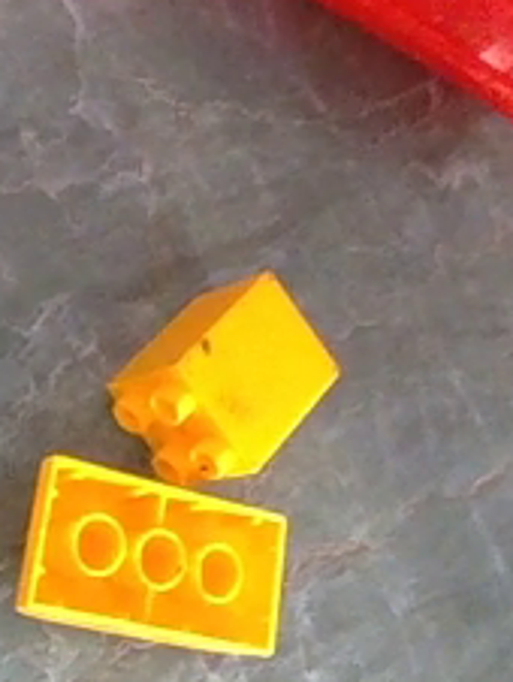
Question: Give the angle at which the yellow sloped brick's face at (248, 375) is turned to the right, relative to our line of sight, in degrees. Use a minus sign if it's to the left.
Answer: 36

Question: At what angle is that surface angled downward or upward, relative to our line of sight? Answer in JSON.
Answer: {"direction": "up", "degrees": 12}

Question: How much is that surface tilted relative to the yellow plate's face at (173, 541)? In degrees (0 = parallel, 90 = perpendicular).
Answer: 2°

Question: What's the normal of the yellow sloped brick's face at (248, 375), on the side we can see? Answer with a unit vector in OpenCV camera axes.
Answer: (0.59, -0.19, -0.78)

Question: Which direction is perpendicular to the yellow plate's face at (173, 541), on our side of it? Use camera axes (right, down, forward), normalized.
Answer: (0.57, -0.22, -0.79)

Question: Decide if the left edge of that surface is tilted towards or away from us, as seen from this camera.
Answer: Towards

